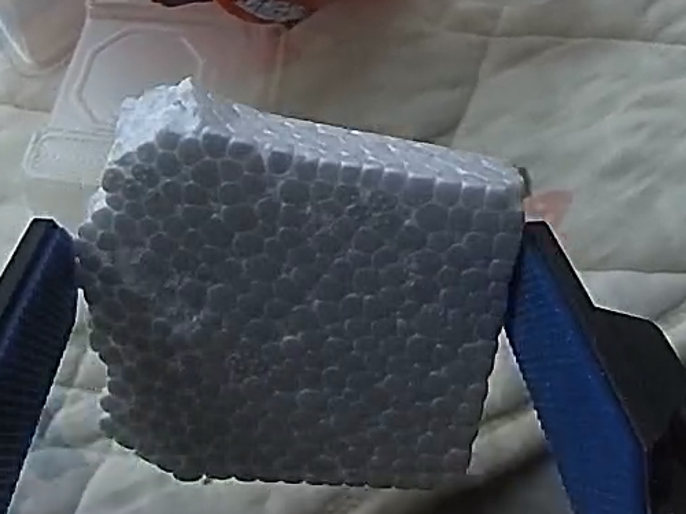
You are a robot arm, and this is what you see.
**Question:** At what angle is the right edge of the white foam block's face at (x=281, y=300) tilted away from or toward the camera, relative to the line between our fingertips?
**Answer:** toward by 5°

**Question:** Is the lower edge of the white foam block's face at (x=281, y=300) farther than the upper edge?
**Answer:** yes

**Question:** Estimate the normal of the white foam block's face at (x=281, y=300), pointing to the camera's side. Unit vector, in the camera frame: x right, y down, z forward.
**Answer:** x=-0.02, y=0.43, z=-0.90

